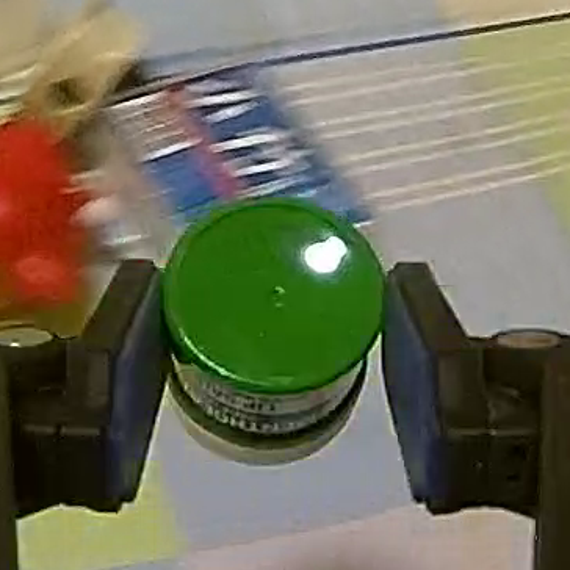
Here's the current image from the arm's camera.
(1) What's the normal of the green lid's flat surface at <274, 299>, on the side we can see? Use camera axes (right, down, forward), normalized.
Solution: [0.01, -0.50, -0.87]
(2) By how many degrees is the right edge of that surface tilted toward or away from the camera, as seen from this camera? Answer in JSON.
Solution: {"direction": "none", "degrees": 0}
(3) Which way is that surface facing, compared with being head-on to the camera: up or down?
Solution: Up
